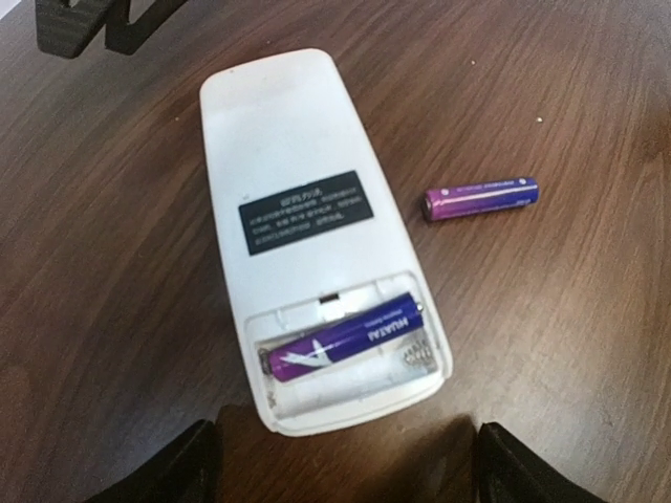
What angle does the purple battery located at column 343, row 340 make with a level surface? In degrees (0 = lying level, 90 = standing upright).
8°
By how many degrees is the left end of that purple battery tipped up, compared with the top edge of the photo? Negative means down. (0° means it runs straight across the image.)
-23
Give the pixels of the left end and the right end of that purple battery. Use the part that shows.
column 264, row 372 and column 420, row 306
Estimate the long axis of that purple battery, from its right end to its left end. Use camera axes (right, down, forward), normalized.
(-0.91, 0.41, 0.04)
